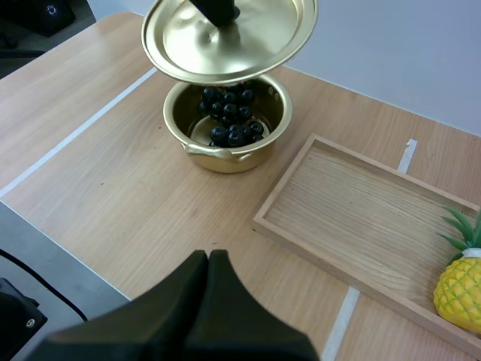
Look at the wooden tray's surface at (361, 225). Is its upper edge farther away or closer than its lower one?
farther away
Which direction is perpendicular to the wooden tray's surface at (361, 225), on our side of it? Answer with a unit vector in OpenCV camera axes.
[-0.02, -0.56, -0.83]
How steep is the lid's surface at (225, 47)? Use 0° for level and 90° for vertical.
13 deg
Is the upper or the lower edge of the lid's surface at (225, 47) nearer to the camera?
the lower edge
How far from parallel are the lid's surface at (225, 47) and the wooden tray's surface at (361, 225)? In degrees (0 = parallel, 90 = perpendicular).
13 deg
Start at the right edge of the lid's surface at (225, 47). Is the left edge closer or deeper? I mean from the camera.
deeper
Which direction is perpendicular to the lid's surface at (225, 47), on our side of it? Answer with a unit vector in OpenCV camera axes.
[-0.14, -0.38, -0.92]
